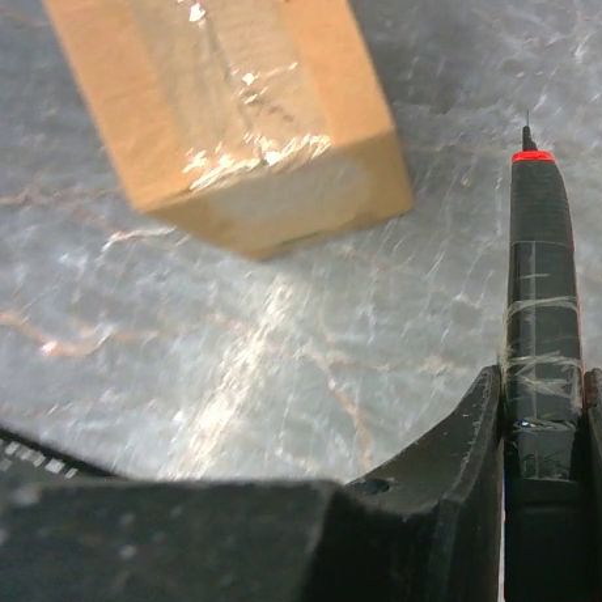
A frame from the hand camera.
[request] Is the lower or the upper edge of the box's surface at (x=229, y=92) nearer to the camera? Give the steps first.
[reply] Normal (right, down, forward): [-0.26, -0.09, -0.96]
Result: The lower edge.
